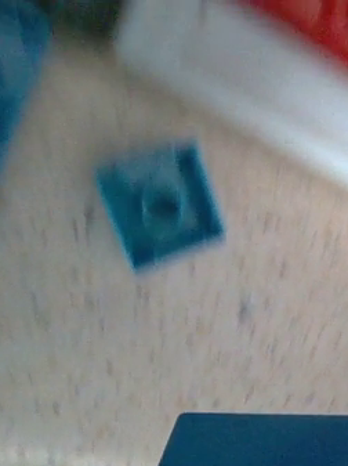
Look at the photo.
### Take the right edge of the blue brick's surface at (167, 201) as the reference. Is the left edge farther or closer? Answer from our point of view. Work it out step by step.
Normal (right, down, forward): [0.15, 0.12, -0.98]
Result: closer

